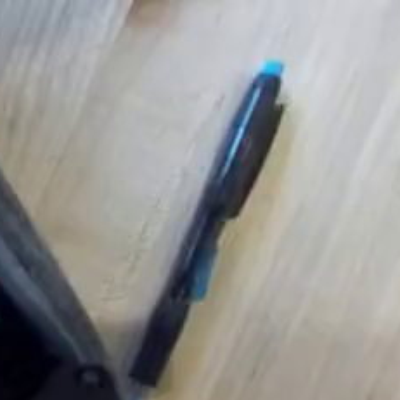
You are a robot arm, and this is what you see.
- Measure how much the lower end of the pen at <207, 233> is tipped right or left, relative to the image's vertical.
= Left by 24°
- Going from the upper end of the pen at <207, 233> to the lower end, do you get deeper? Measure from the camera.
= No
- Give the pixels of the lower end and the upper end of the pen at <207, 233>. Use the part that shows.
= <140, 383> and <283, 63>
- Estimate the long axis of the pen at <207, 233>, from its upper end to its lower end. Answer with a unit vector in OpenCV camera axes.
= (-0.35, 0.90, -0.27)
